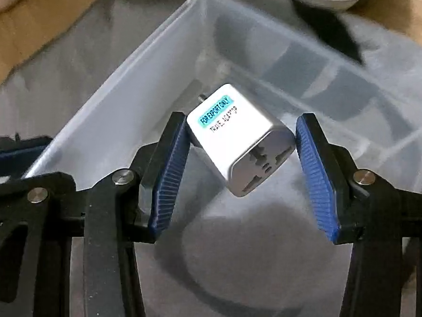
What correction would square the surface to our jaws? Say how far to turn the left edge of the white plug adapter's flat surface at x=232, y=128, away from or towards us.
turn it towards us by 14 degrees
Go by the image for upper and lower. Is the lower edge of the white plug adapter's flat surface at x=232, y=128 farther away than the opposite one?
no
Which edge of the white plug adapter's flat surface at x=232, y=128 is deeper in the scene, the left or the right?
left
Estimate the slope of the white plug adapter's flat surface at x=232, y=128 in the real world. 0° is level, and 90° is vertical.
19 degrees
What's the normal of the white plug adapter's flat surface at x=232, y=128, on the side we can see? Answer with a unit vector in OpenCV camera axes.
[-0.32, -0.35, -0.88]
